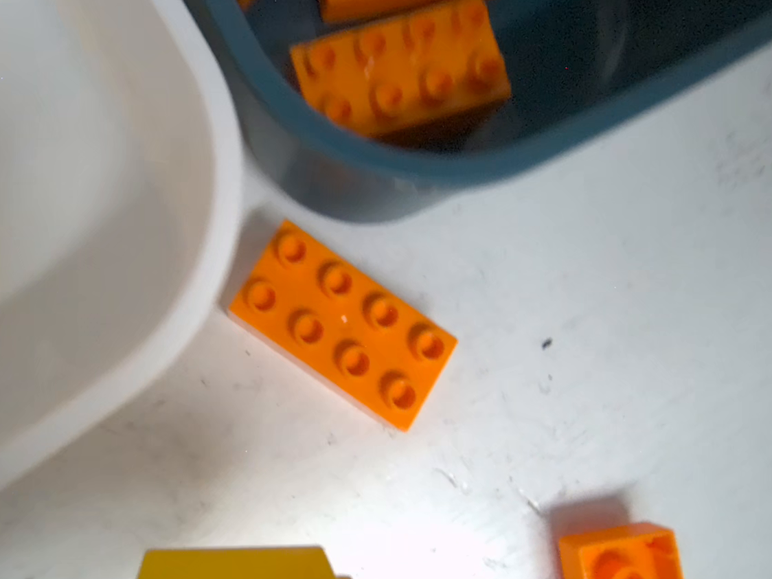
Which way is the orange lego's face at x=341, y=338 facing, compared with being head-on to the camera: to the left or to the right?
right
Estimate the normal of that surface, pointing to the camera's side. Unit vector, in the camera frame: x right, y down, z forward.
x=0.32, y=-0.20, z=-0.93
